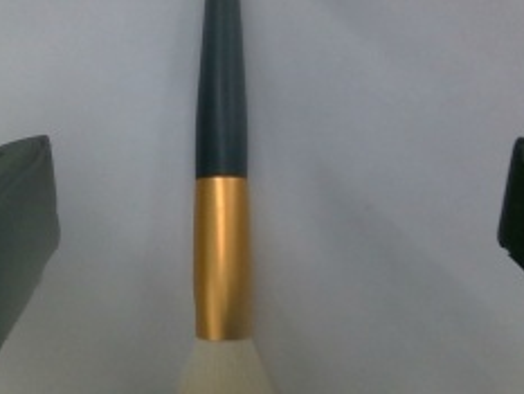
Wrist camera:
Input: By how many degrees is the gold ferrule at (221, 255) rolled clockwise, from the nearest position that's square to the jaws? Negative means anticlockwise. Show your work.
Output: Ends: upper (219, 176); lower (223, 339)
Axis, lower to upper (right, down, forward): (-0.04, -0.99, 0.13)
Fingers: (-0.06, -0.43, 0.90)
Result: -2
